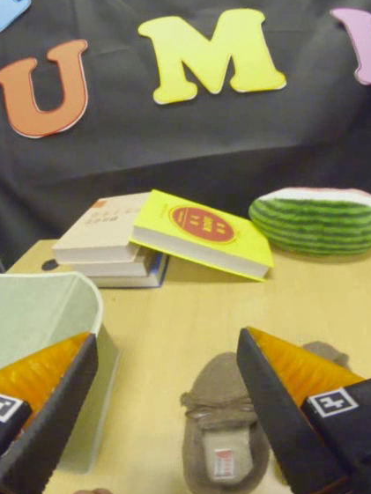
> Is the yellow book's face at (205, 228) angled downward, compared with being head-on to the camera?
No
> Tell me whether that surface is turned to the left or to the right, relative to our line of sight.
To the right
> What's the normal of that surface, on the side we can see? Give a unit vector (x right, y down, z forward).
[0.33, -0.78, -0.53]
